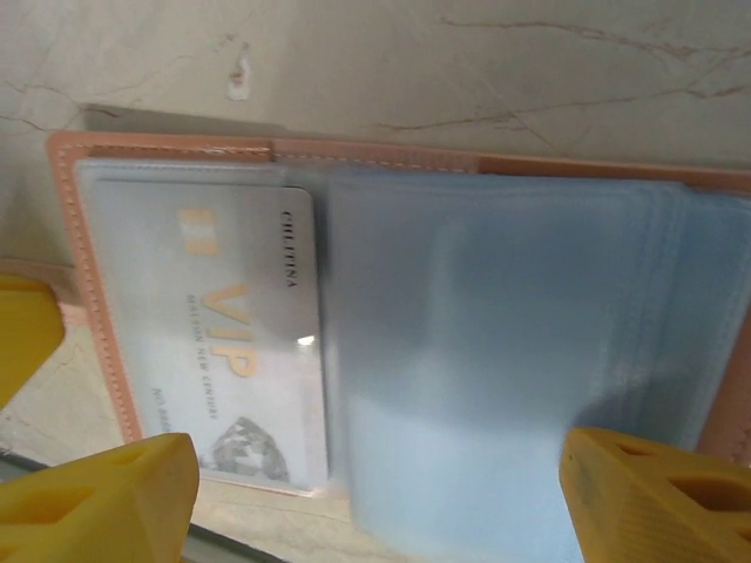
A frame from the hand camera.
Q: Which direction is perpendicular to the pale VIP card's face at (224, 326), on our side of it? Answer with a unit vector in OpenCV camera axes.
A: x=-0.26, y=0.43, z=-0.86
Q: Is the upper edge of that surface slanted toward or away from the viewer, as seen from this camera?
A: Toward.
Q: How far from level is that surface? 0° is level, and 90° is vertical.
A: 4 degrees.
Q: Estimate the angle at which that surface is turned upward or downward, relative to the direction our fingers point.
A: 0 degrees.
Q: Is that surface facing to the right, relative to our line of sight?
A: Nope.
